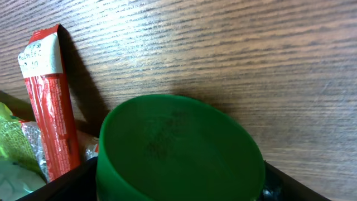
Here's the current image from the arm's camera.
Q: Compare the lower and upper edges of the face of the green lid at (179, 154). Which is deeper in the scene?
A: the upper edge
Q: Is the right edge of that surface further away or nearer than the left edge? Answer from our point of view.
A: further away
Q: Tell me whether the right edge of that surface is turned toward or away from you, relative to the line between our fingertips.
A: away from me
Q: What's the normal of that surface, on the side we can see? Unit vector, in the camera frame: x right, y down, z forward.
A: (0.22, -0.74, -0.63)
